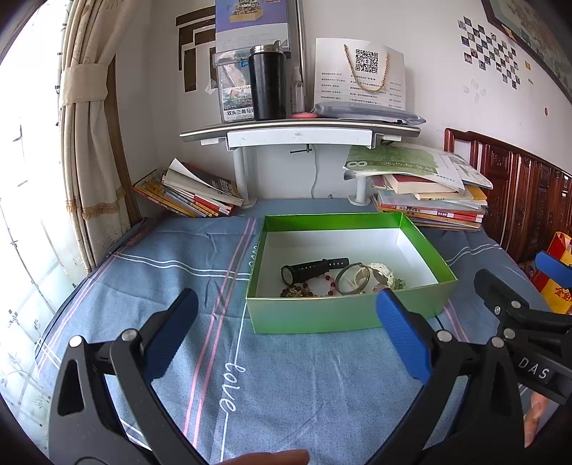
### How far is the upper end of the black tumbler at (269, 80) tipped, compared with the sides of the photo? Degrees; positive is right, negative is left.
-5

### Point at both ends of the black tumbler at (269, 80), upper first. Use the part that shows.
(266, 41) and (272, 120)

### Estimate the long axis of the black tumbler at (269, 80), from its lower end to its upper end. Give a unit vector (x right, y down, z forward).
x=-0.06, y=-0.83, z=-0.55

